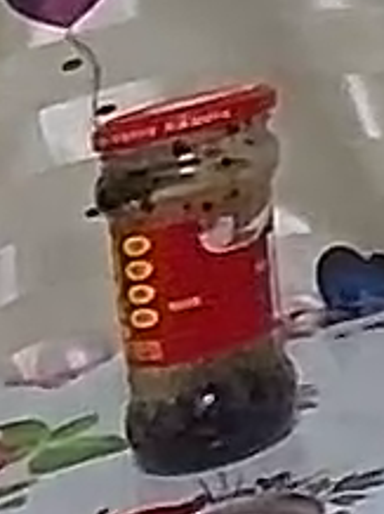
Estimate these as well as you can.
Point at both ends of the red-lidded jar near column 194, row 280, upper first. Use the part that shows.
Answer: column 182, row 93 and column 216, row 468
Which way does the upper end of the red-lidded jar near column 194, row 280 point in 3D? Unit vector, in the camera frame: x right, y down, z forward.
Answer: x=-0.17, y=-0.97, z=-0.17
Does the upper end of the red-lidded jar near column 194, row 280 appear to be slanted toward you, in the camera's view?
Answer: yep
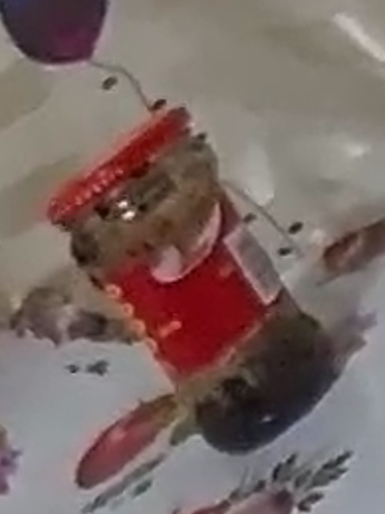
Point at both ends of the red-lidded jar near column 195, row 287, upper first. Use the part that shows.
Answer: column 110, row 144 and column 286, row 429
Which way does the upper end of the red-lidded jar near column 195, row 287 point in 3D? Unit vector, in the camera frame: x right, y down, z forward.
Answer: x=-0.55, y=-0.81, z=-0.19
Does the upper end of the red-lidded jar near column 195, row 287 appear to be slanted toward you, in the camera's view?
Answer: yep
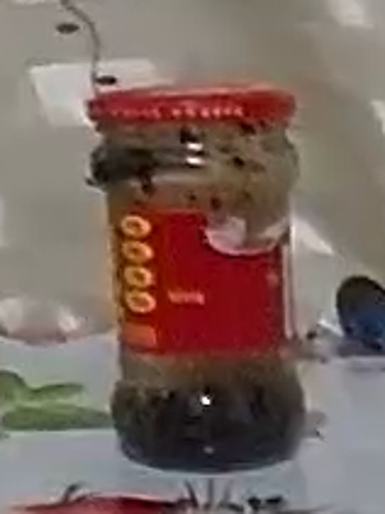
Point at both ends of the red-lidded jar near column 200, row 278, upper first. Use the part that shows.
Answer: column 194, row 83 and column 204, row 476
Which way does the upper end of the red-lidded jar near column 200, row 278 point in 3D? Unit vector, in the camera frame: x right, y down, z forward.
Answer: x=-0.01, y=-0.98, z=-0.19
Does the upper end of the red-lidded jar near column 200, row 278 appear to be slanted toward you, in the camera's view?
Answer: yep
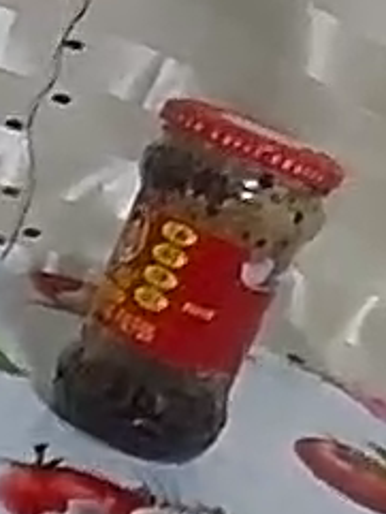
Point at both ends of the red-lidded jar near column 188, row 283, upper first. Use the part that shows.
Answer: column 260, row 122 and column 116, row 448
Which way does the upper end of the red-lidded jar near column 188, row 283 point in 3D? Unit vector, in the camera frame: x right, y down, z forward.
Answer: x=0.38, y=-0.90, z=-0.21
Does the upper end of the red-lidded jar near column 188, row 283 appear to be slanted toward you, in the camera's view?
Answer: yep
